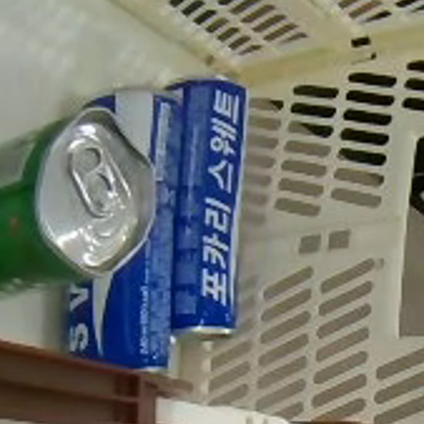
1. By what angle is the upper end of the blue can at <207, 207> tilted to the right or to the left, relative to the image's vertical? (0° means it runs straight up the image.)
4 deg right
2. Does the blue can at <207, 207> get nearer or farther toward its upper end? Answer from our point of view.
farther
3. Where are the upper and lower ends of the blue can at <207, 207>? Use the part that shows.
<219, 78> and <203, 336>
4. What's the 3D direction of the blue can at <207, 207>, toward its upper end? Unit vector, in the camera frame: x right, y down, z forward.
(0.02, -0.98, 0.21)
